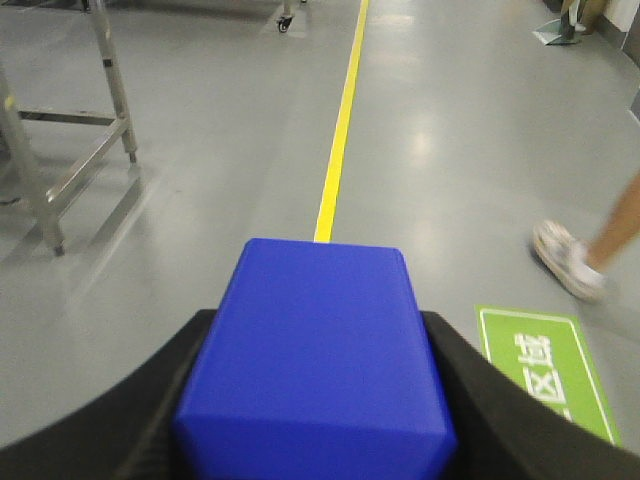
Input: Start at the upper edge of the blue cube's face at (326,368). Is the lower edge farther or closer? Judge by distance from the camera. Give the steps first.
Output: Normal (right, down, forward): x=0.05, y=-0.89, z=-0.45
Result: Closer.
